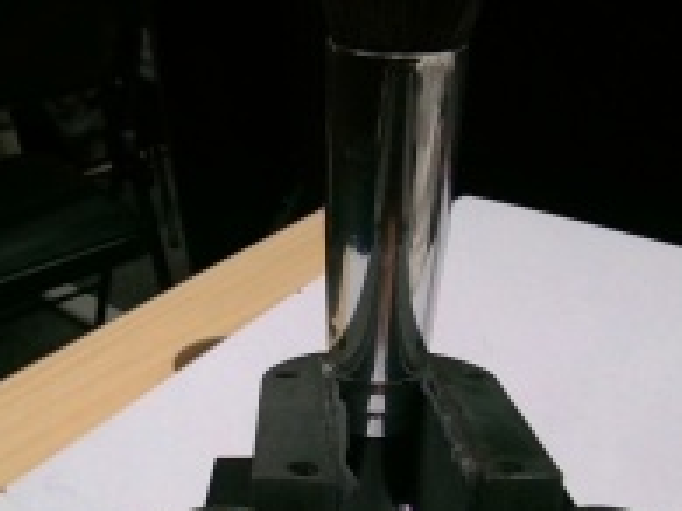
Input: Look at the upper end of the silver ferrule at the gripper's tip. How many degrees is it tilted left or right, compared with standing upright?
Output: 1° right.
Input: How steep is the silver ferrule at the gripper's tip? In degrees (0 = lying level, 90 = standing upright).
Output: 89°.
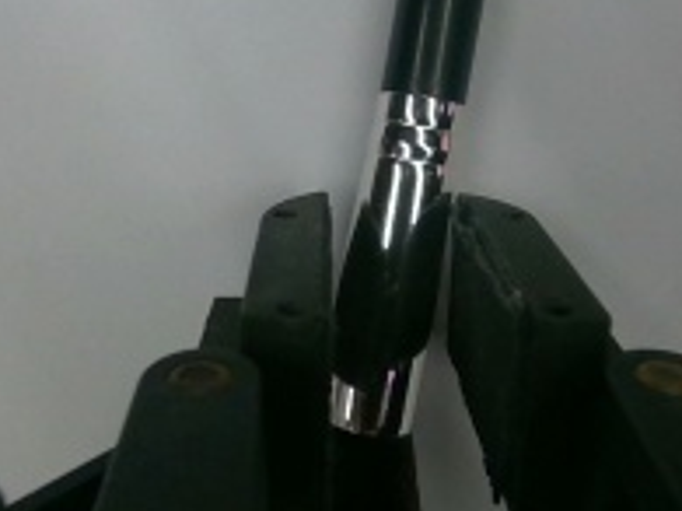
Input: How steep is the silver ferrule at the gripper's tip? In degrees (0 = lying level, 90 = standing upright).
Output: 2°.
